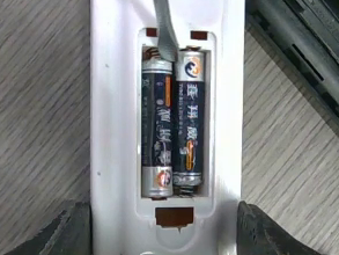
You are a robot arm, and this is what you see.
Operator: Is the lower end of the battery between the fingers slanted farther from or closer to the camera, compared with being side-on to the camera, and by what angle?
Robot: Farther by 3°
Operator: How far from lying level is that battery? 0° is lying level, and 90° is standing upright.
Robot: 3°
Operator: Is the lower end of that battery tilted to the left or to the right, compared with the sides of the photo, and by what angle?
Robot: 0°
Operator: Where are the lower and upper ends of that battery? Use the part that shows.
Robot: (156, 196) and (155, 57)
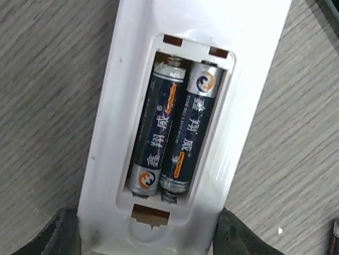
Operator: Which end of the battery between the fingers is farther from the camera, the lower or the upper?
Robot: Lower
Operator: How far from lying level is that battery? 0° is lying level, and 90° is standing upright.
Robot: 1°
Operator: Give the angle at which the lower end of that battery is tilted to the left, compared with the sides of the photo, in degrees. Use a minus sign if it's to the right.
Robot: 13
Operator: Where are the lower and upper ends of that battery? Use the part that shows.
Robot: (139, 195) and (172, 56)
